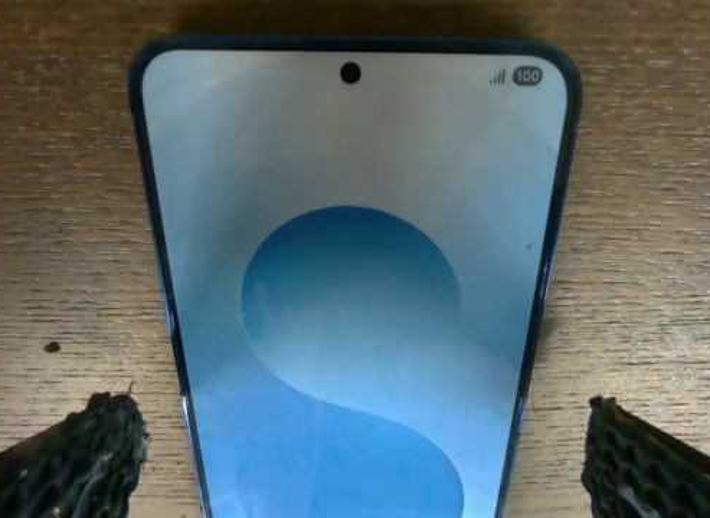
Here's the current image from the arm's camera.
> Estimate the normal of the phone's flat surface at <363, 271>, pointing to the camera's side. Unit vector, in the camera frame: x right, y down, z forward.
[-0.06, 0.37, -0.92]
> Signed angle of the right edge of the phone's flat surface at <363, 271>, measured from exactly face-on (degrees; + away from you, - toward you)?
-3
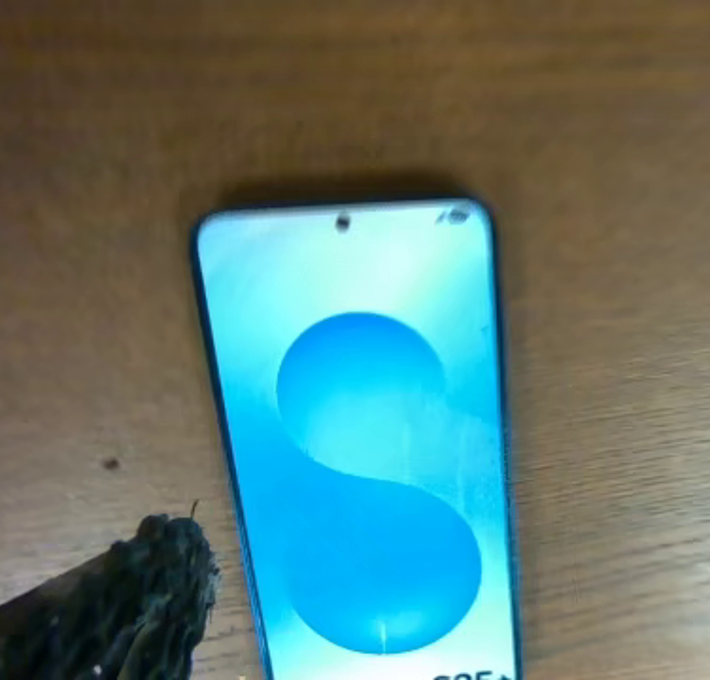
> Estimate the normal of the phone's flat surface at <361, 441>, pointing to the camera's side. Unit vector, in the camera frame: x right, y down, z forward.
[-0.16, 0.23, -0.96]
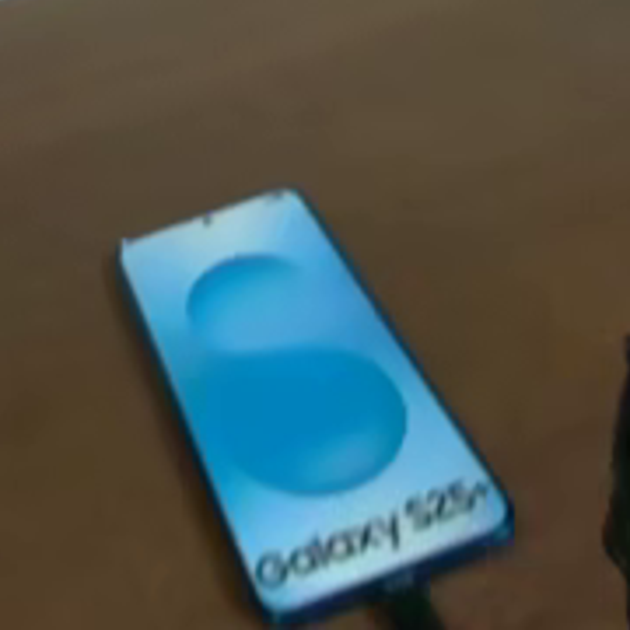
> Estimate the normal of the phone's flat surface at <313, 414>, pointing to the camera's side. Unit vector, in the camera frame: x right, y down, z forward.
[-0.10, -0.68, -0.73]
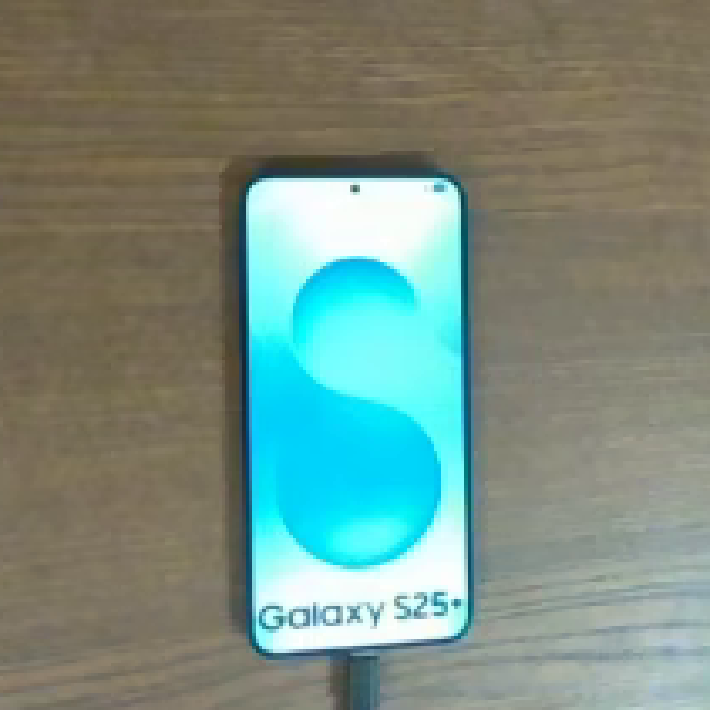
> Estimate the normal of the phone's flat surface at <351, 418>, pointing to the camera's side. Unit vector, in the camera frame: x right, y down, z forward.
[0.15, 0.07, -0.99]
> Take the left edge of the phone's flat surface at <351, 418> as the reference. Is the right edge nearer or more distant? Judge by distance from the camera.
More distant.
